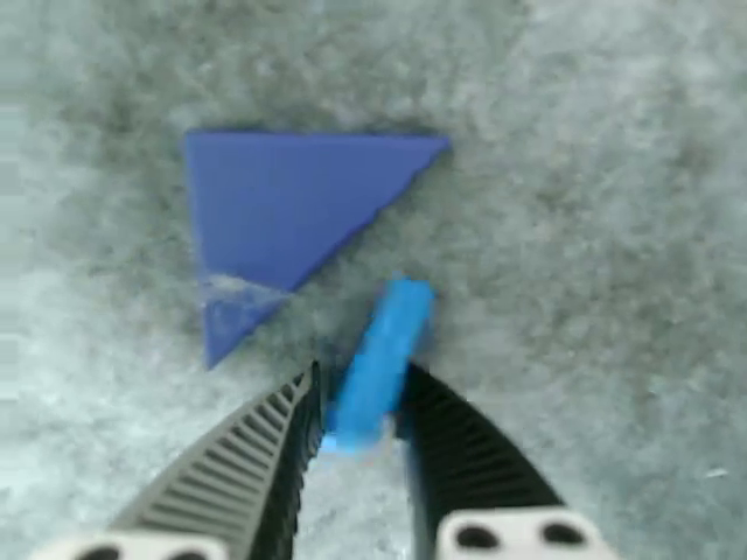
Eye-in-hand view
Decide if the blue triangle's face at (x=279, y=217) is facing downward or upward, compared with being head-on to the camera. Down.
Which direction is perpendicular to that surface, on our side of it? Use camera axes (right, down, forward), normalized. x=0.05, y=0.37, z=-0.93
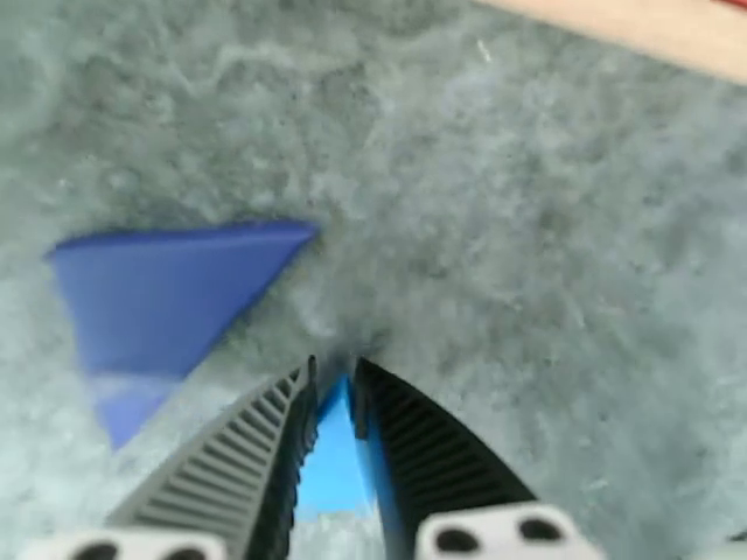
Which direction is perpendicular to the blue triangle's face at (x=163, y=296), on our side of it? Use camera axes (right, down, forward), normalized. x=0.13, y=0.47, z=-0.87
